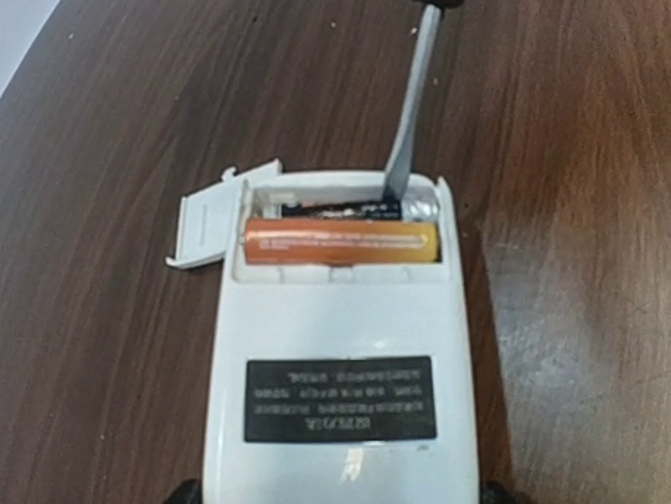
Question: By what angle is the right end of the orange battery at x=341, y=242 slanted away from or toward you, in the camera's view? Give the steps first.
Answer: Ends: right x=438, y=242; left x=244, y=243
Axis, left to right (right, down, forward): (1.00, 0.00, 0.01)
Result: Away by 2 degrees

